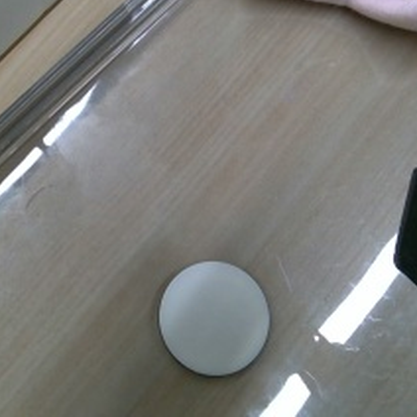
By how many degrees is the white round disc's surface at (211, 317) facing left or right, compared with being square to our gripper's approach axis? Left by 3°.
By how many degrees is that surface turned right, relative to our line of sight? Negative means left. 4
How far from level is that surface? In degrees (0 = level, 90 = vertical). 2°.
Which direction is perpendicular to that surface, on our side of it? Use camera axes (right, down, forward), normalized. (0.06, -0.19, -0.98)
